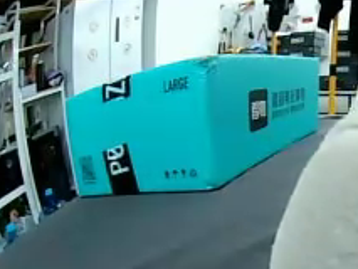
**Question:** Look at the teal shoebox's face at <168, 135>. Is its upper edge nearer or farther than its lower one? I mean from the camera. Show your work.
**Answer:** Normal (right, down, forward): (-0.60, 0.21, -0.78)
Result: Nearer.

